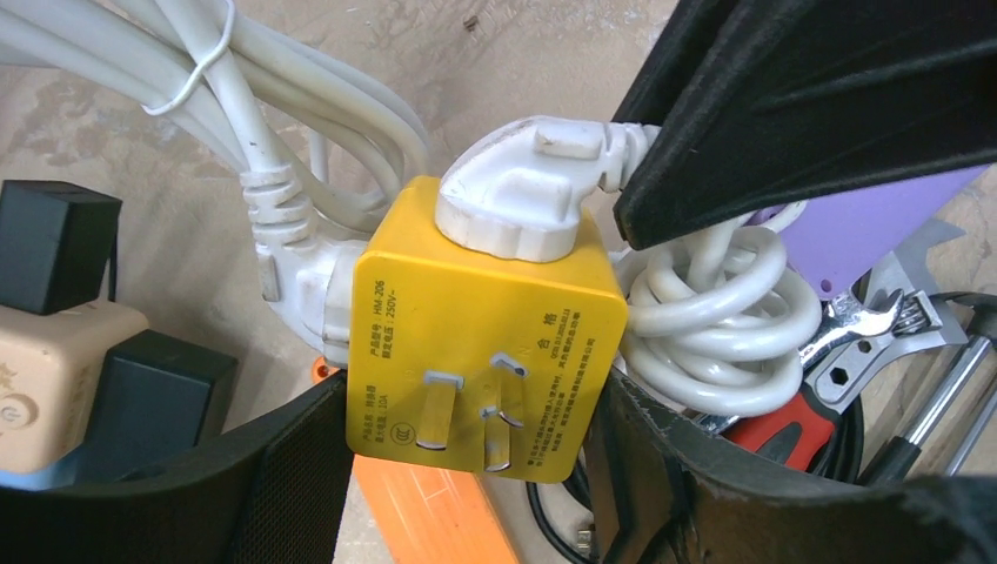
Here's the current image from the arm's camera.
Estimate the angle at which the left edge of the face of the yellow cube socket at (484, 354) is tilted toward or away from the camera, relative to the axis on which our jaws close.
1° away from the camera
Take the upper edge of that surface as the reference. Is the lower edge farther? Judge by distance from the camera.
Yep
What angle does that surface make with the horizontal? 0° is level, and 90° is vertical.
34°
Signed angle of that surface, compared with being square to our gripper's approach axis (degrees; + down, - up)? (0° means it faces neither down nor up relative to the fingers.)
-21
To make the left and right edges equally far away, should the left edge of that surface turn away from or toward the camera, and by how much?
Turn it 3° toward the camera
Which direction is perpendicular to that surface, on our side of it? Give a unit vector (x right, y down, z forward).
(-0.02, 0.45, -0.89)
